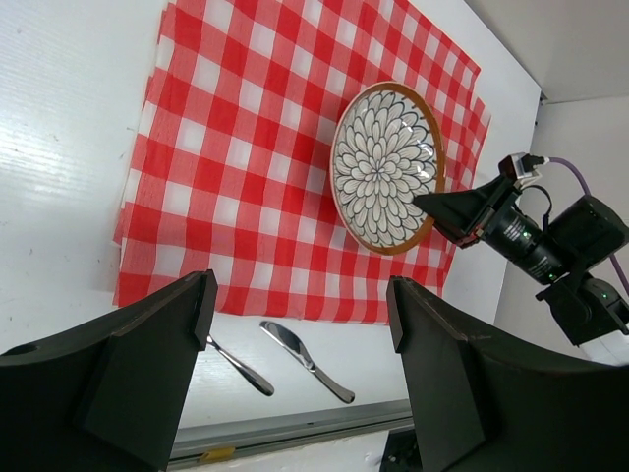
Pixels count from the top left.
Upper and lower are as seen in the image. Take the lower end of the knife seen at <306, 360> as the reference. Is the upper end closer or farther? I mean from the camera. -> Closer
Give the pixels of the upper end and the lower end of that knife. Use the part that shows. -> <265, 318> and <350, 404>
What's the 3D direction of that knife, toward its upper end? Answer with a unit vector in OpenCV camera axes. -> [-0.51, -0.70, -0.51]
